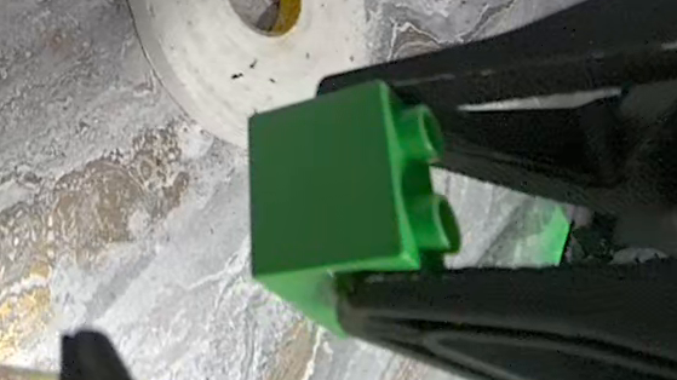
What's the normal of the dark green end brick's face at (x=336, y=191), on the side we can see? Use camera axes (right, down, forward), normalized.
x=-0.47, y=-0.34, z=-0.81
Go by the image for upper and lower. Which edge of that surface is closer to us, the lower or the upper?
The lower edge
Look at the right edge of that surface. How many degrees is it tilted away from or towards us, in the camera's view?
30° towards us
